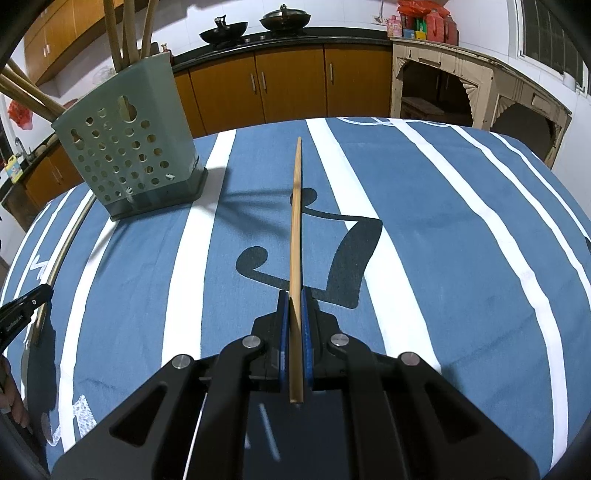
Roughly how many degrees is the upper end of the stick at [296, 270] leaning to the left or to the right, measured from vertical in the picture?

1 degree to the right

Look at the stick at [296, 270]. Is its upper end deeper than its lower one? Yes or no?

yes

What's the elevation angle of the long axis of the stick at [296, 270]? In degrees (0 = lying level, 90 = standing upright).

2 degrees

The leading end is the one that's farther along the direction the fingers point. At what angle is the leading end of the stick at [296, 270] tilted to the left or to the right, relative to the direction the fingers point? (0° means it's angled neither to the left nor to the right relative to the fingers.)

1 degree to the right

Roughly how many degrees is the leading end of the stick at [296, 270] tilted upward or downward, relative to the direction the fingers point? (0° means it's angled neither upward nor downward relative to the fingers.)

33 degrees upward

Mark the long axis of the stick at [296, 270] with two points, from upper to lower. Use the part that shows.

[297, 137] and [294, 402]

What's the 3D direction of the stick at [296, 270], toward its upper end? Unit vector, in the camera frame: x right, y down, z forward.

x=0.01, y=-0.74, z=0.67

